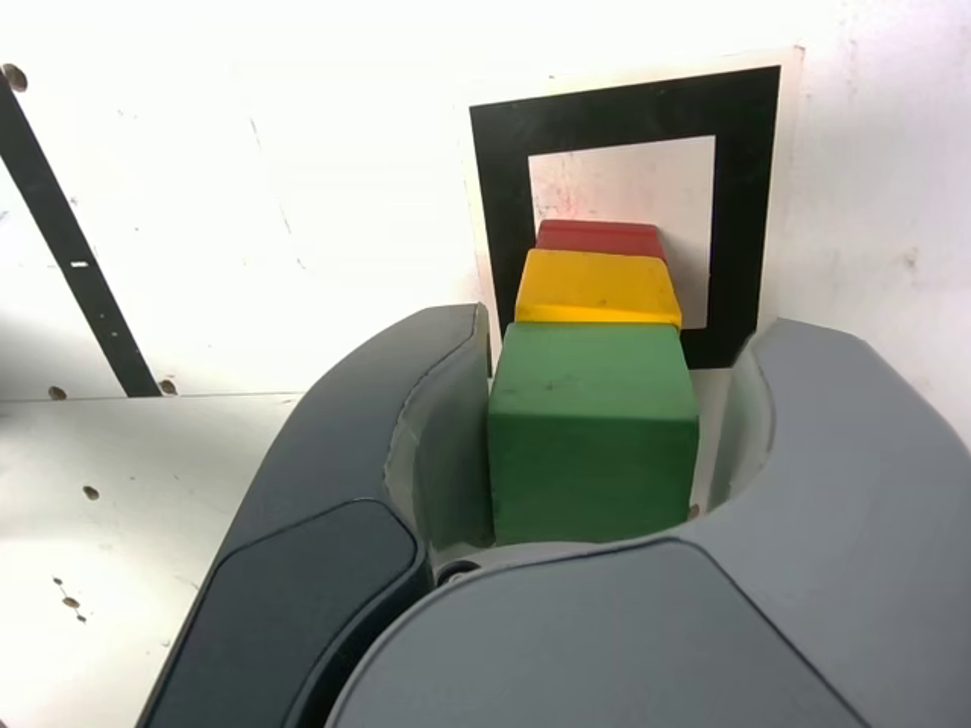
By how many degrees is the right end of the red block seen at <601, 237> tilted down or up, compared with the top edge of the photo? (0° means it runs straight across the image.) Down by 4°.
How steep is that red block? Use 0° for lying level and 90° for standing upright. 2°.
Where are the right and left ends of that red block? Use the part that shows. <667, 242> and <537, 232>
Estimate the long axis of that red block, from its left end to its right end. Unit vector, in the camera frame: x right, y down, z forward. (0.98, 0.10, -0.14)
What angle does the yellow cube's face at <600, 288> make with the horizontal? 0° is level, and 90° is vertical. 88°.
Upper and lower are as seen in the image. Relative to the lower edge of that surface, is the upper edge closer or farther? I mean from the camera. Farther.
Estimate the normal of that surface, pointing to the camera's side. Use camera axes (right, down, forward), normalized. (0.00, -0.84, -0.54)
